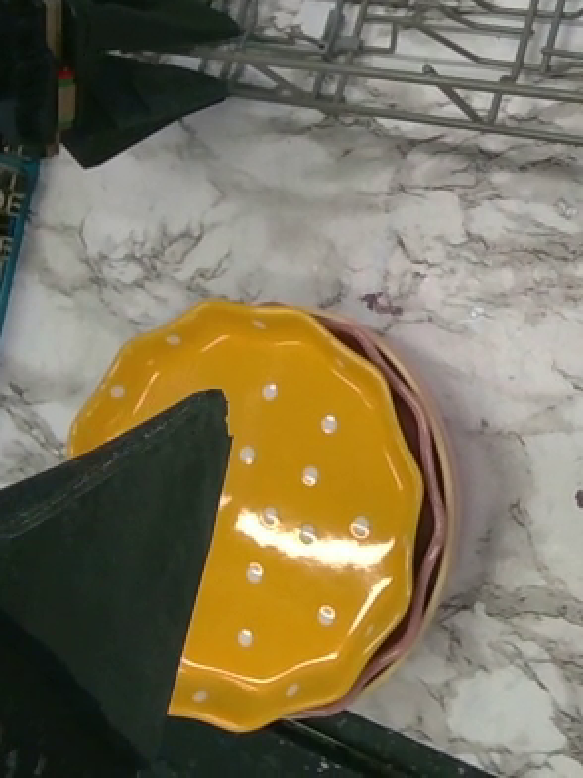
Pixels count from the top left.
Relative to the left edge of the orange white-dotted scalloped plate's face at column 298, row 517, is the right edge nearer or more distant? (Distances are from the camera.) Nearer
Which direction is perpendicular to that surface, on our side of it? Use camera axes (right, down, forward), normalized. (-0.50, -0.03, -0.86)
